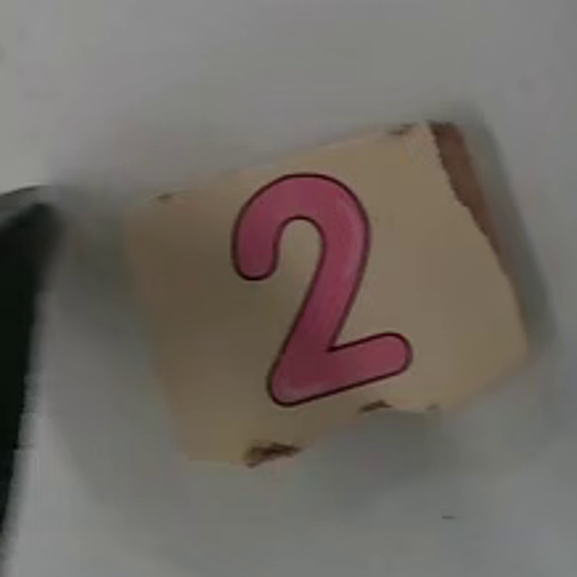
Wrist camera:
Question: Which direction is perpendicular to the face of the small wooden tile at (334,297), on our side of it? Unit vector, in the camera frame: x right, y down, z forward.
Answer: (0.09, 0.08, -0.99)

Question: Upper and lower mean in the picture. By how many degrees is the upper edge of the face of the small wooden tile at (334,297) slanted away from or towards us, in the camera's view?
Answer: Towards by 5 deg.

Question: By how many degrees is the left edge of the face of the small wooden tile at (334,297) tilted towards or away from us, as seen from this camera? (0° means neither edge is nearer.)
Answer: Towards by 8 deg.

